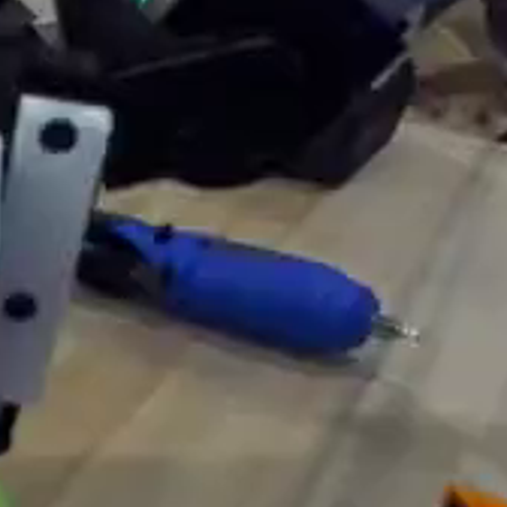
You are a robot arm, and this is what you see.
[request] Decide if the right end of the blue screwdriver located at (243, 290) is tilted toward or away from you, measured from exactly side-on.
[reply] toward me
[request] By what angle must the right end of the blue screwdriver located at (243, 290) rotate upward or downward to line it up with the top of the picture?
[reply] turn it upward by 16°
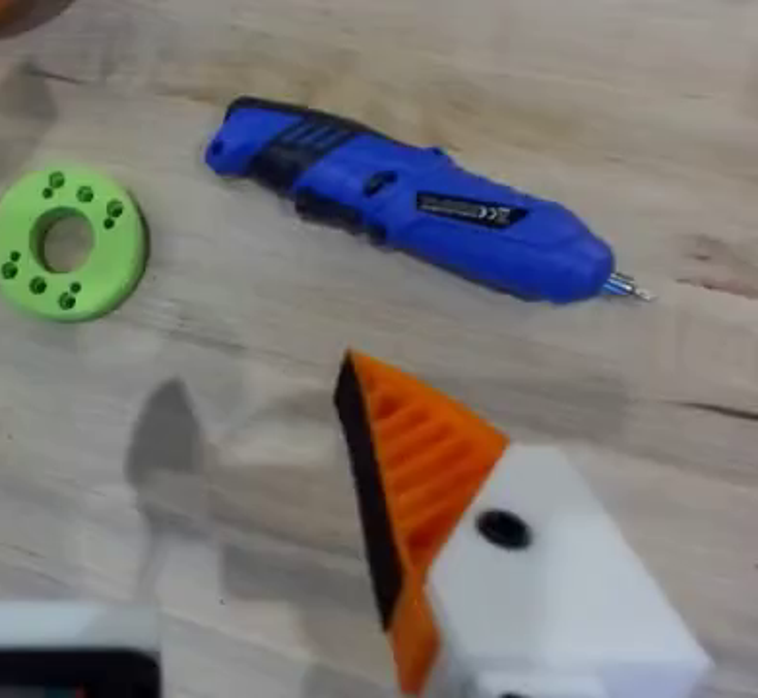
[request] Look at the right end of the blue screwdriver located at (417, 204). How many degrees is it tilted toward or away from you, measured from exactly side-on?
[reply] 0°
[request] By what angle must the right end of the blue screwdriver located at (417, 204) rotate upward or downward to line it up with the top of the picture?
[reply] turn it upward by 22°
